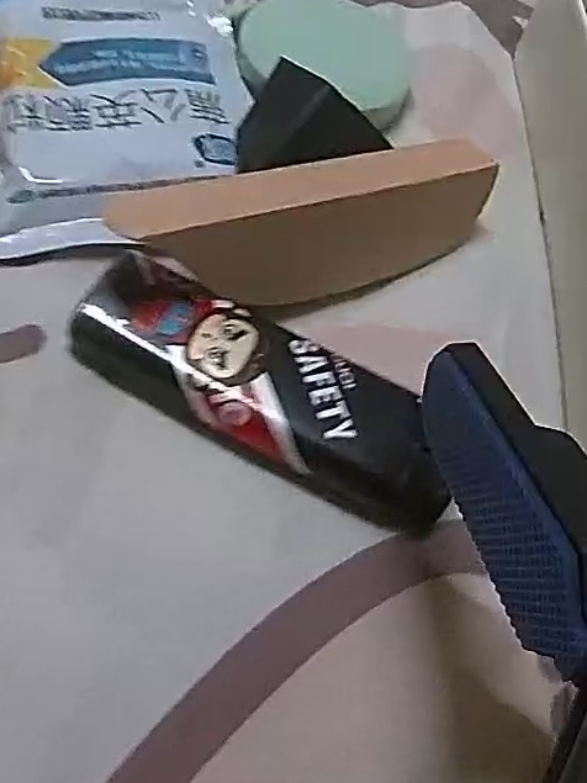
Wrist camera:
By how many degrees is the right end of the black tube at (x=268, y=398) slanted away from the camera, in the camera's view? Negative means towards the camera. -3
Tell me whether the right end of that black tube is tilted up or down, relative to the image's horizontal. Down.
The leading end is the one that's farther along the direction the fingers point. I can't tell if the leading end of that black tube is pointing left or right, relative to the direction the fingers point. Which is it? Left.
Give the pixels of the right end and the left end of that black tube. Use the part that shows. (x=451, y=501) and (x=88, y=287)
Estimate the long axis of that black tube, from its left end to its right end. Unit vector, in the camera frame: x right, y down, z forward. (0.86, 0.51, -0.03)
